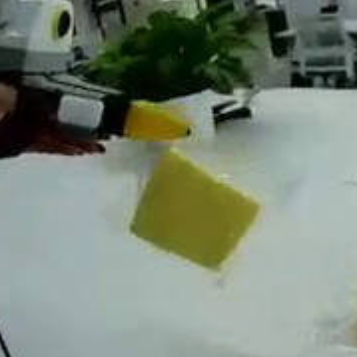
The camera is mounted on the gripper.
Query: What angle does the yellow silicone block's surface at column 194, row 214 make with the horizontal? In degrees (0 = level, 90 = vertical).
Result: 76 degrees
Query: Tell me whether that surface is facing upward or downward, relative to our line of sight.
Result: downward
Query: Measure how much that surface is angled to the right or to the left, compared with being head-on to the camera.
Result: 7 degrees to the left
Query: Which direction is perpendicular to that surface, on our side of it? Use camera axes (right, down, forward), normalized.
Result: [-0.16, 0.16, -0.97]
